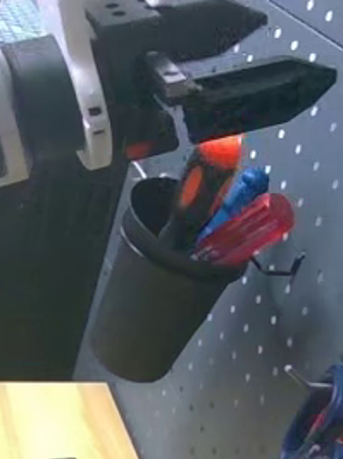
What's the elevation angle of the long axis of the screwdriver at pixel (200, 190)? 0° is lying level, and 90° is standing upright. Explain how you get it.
Ends: upper (231, 130); lower (171, 248)
Axis, lower to upper (right, down, forward): (0.34, -0.67, -0.66)
Up: (0.25, -0.87, -0.42)
Result: 71°

